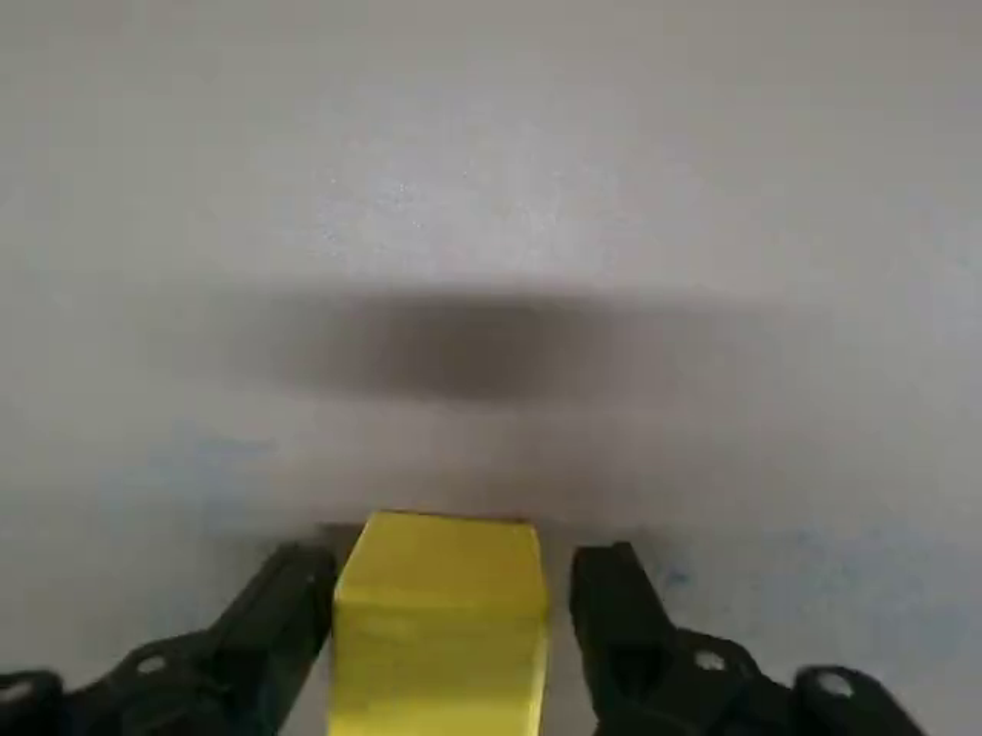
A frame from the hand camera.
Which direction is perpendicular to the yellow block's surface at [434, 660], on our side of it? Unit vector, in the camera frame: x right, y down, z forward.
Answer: [0.01, 0.13, -0.99]
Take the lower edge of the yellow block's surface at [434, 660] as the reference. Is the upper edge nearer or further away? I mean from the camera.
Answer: Nearer
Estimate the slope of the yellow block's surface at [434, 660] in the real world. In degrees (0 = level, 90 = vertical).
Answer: 1 degree
